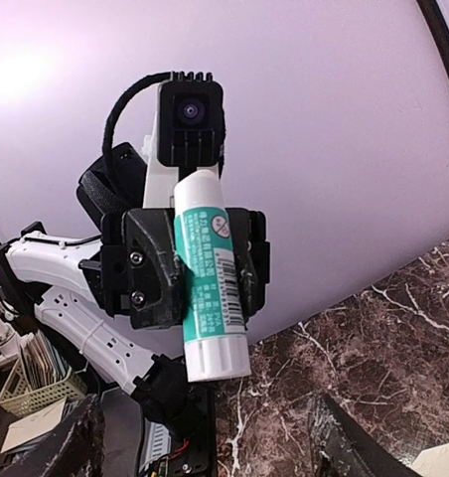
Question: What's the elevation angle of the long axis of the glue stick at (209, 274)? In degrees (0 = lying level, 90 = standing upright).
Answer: 49°

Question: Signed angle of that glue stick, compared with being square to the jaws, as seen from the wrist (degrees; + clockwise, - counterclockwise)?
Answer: -8

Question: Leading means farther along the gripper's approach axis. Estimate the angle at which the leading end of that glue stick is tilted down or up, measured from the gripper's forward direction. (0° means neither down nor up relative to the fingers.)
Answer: 48° up

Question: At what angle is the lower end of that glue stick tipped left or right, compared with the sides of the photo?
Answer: 7° right

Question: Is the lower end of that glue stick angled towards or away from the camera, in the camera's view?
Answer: towards

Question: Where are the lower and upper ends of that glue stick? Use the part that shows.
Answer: (221, 379) and (197, 170)

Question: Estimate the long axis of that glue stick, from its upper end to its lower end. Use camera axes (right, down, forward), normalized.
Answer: x=0.13, y=0.95, z=-0.28

